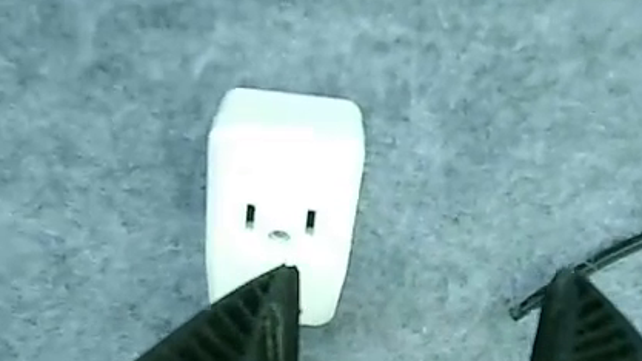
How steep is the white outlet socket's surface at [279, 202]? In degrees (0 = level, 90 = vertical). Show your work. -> Normal (right, down, forward): (-0.04, 0.48, -0.88)
Up: (-0.03, 0.52, -0.85)
Result: 3 degrees
